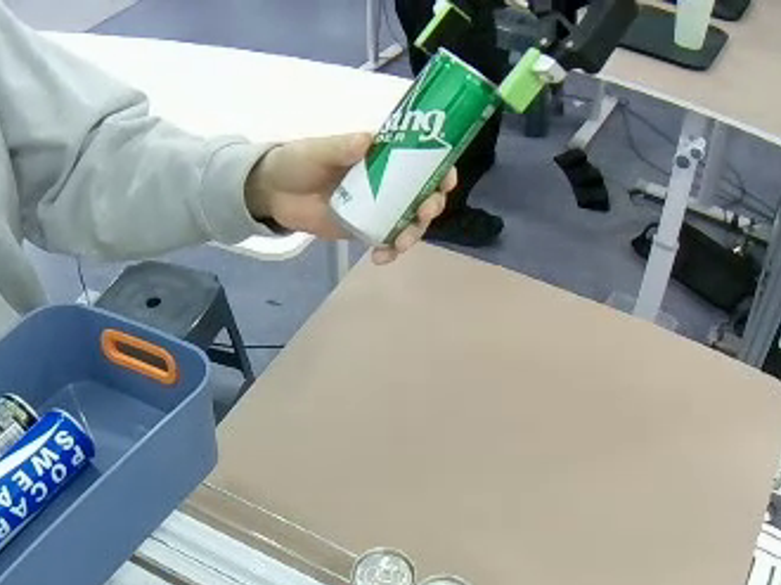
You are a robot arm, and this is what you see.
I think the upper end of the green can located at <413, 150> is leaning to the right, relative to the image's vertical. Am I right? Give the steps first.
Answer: Ends: upper <473, 68>; lower <354, 234>
Result: yes
